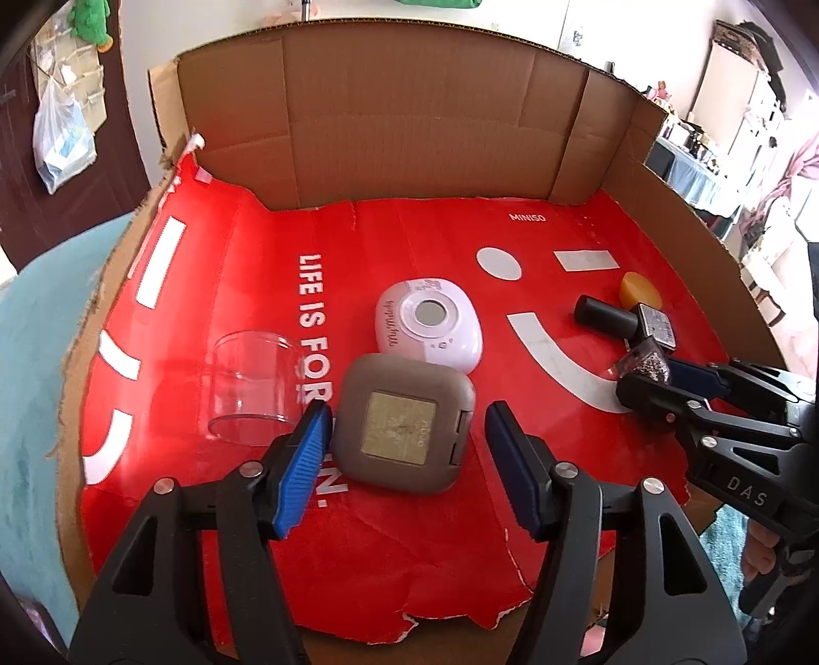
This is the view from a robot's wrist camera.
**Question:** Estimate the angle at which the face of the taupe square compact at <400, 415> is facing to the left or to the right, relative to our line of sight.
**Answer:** To the left by 2 degrees

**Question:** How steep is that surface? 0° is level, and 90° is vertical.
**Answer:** 19 degrees

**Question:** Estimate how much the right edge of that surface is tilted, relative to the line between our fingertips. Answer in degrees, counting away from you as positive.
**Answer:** -2

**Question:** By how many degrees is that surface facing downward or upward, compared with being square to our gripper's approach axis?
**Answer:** Upward by 34 degrees

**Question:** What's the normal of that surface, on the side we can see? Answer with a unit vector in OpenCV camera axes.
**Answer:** [0.00, -0.30, -0.96]

